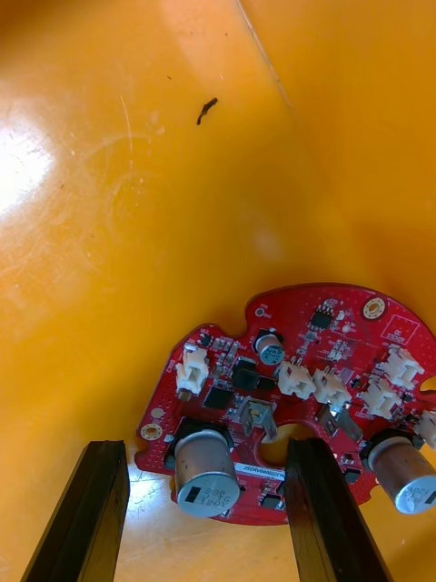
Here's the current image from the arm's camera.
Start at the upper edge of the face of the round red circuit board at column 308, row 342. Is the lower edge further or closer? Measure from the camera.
Further.

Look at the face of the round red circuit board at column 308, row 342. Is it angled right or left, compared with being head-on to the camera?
Right.

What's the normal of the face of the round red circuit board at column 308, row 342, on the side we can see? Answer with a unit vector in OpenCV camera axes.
(0.16, 0.38, -0.91)

